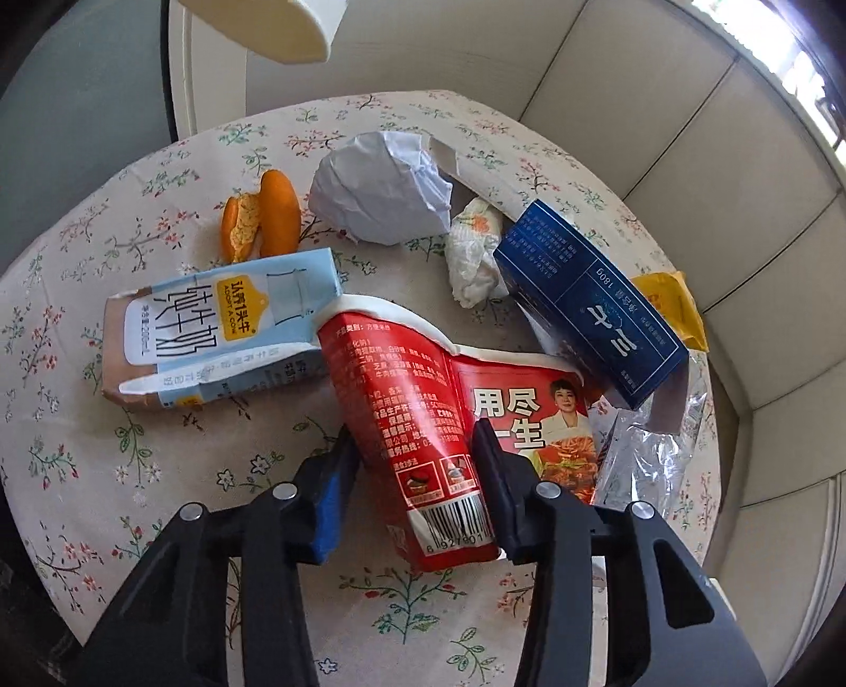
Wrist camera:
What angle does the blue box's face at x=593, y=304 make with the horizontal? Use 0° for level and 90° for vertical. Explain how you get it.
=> Normal (right, down, forward): x=-0.52, y=0.00, z=-0.85
Up: x=0.25, y=-0.41, z=-0.88
Result: 52 degrees
